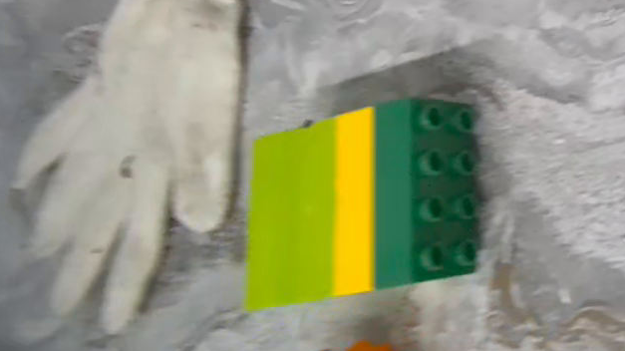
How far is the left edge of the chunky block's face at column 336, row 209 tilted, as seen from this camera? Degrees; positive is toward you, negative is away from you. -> -53
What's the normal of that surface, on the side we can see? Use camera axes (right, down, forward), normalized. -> [-0.81, -0.06, -0.58]
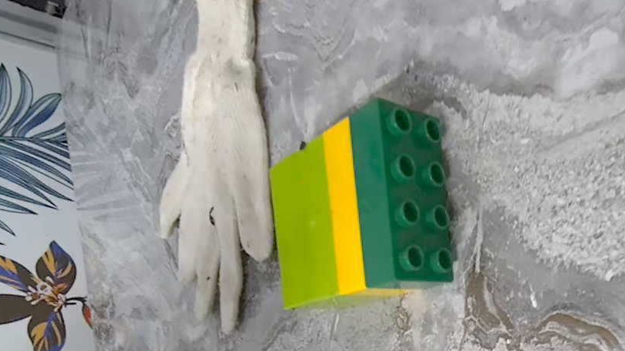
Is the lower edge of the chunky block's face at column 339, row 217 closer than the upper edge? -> Yes
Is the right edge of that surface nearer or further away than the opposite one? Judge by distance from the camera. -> Nearer
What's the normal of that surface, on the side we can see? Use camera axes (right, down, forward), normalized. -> [-0.85, -0.13, -0.51]
